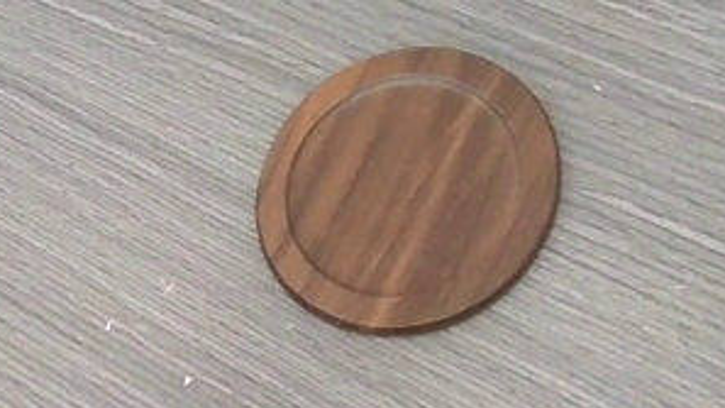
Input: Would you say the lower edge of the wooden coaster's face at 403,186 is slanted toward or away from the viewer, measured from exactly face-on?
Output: toward
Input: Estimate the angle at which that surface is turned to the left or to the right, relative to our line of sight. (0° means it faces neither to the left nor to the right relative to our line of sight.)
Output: left by 8 degrees
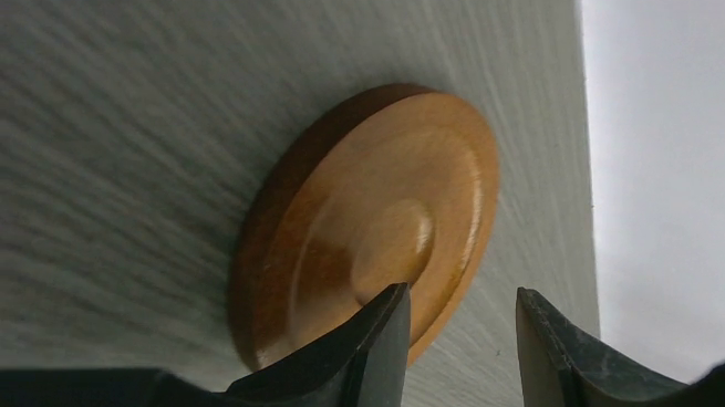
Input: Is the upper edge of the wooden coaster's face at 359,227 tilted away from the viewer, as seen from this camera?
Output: nope
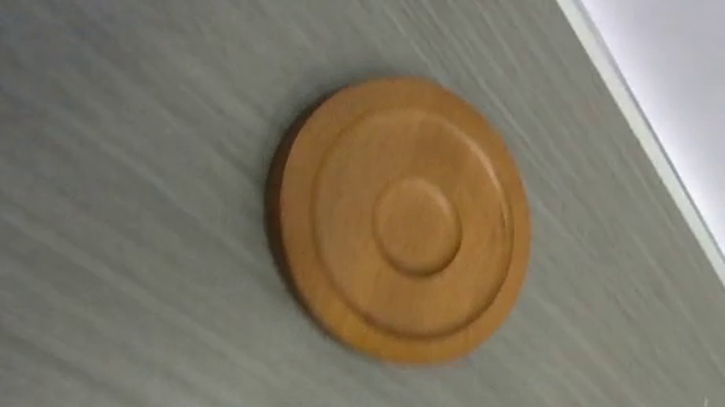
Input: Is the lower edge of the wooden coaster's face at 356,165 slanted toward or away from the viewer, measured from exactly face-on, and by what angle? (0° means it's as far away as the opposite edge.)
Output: toward by 6 degrees
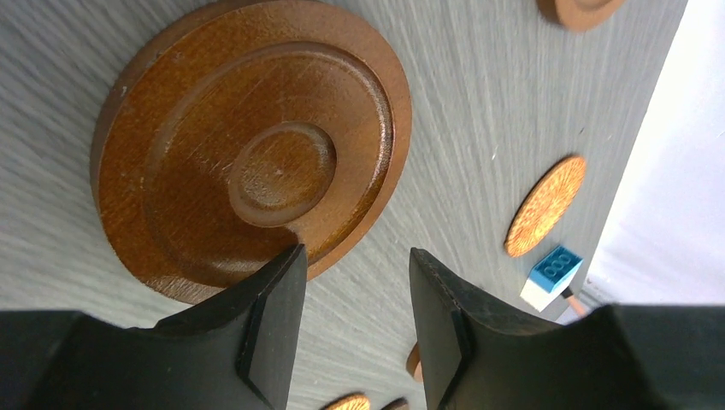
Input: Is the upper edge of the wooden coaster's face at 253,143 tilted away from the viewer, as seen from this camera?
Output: nope
